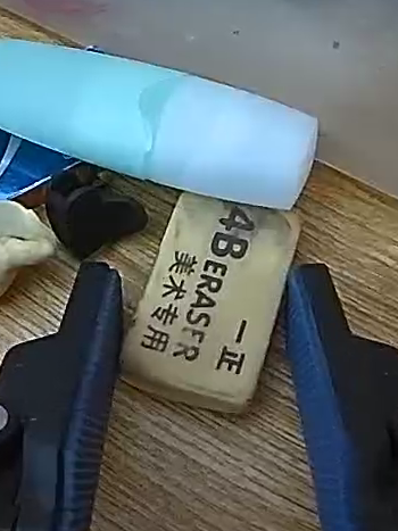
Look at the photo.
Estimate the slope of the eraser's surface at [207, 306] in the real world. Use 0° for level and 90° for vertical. 5°
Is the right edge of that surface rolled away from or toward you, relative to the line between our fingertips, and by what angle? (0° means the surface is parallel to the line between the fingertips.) 0°
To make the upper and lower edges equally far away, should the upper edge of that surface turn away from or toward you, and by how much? turn it toward me by 17°
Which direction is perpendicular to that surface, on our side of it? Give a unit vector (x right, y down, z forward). [0.02, -0.35, -0.94]
